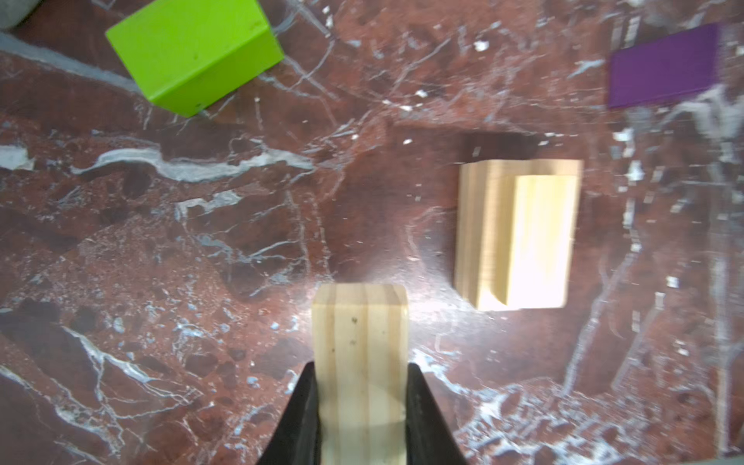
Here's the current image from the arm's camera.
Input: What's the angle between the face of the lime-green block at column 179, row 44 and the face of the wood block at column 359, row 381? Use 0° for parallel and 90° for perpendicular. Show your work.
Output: Normal (right, down, forward): x=0.10, y=0.18, z=-0.98
Other normal: x=0.00, y=0.19, z=-0.98
Result: 5 degrees
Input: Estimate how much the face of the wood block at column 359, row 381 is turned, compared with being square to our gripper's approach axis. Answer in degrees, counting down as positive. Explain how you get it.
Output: Normal (right, down, forward): x=0.00, y=0.19, z=-0.98
Fingers: x=-0.02, y=-0.45, z=0.89
Result: -16
